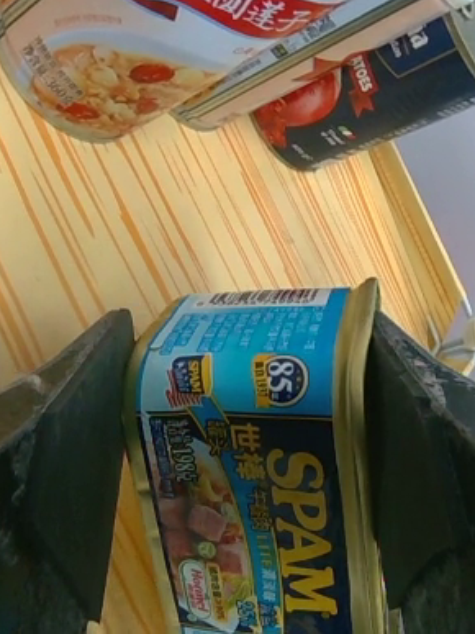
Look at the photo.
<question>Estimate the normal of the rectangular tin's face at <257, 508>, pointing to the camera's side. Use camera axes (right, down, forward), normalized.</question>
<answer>x=-0.33, y=0.37, z=-0.87</answer>
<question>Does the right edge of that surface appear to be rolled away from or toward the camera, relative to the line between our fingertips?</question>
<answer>Toward the camera.</answer>
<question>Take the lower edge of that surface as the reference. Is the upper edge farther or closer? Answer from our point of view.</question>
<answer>Closer.</answer>
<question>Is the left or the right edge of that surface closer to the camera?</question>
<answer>The right edge.</answer>
